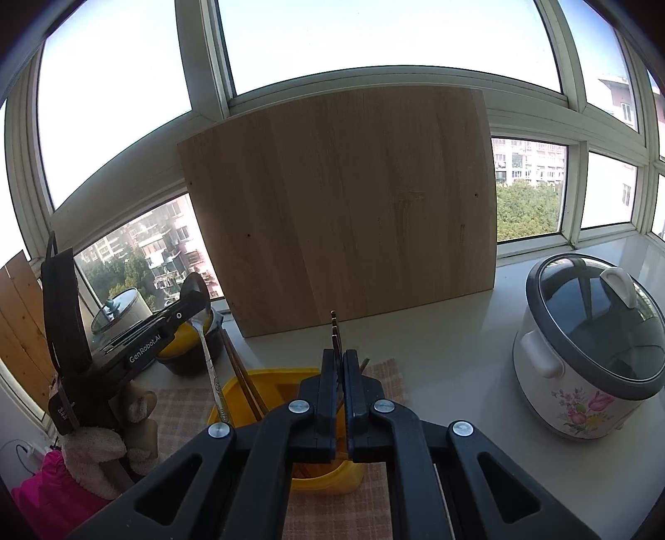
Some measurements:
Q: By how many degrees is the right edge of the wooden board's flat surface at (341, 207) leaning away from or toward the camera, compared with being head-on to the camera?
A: Away from the camera by 3 degrees.
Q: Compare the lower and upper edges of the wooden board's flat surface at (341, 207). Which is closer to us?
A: The upper edge.
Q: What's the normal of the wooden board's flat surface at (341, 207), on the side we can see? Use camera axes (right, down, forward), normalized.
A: [0.03, 0.39, -0.92]
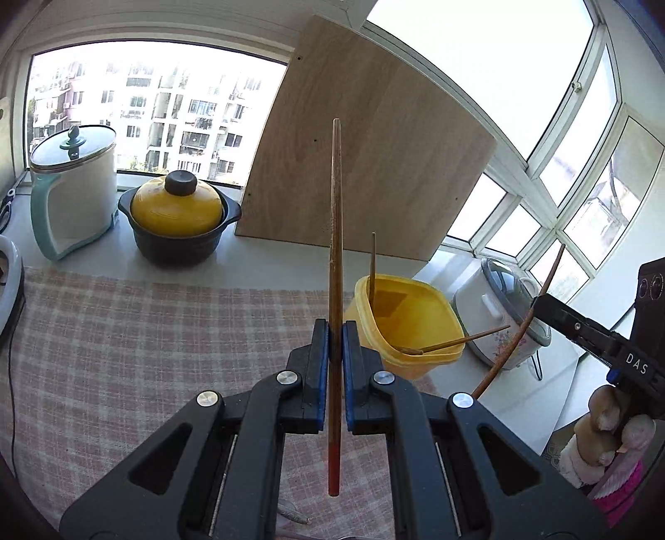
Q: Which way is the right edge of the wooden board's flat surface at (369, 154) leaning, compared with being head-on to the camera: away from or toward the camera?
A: Away from the camera.
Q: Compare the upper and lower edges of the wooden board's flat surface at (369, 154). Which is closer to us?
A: The upper edge.
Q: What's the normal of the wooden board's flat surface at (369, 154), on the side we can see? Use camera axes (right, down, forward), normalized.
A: [0.36, 0.64, -0.68]
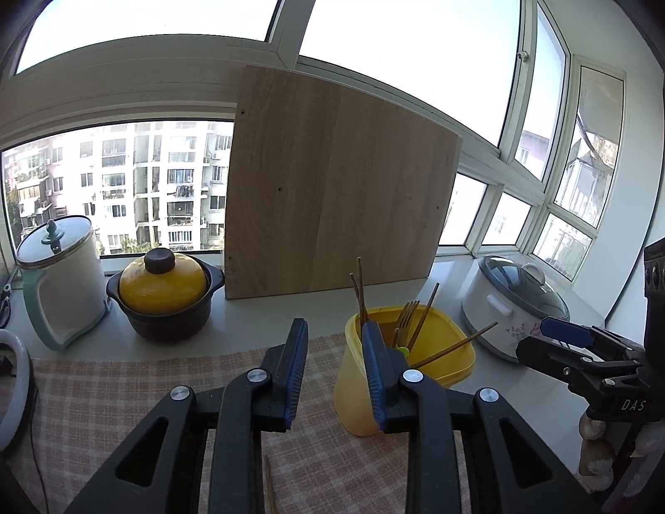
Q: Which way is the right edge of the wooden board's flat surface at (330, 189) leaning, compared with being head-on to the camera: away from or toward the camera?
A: Away from the camera.
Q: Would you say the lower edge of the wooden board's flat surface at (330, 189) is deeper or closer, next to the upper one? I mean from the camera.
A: Deeper.
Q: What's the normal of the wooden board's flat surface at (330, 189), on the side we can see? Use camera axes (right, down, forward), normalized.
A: [0.47, 0.39, -0.79]
